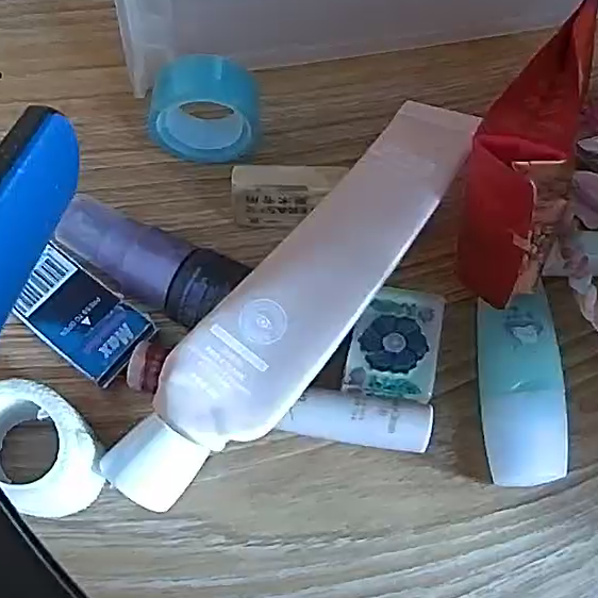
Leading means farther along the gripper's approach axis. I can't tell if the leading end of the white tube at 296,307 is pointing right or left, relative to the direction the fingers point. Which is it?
Right.
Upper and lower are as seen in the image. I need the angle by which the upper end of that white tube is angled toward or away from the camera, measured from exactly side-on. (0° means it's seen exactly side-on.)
6 degrees away.
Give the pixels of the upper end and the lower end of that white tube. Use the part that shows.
460,106 and 118,488
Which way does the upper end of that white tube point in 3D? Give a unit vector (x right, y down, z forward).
[0.64, -0.76, 0.11]
